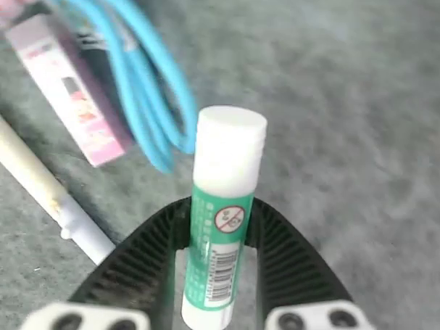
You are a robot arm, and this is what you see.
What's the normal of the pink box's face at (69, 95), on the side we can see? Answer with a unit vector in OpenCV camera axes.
(0.02, 0.37, -0.93)

